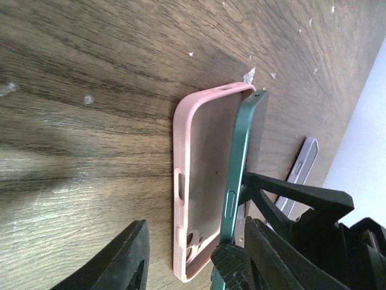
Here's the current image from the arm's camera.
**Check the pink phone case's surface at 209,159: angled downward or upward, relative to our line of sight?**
down

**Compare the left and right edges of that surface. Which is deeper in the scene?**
right

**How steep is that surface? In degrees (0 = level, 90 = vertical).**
4°

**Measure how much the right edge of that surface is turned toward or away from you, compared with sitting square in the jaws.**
away by 50°

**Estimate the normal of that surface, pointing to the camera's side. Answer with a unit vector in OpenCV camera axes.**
x=0.76, y=0.35, z=-0.55

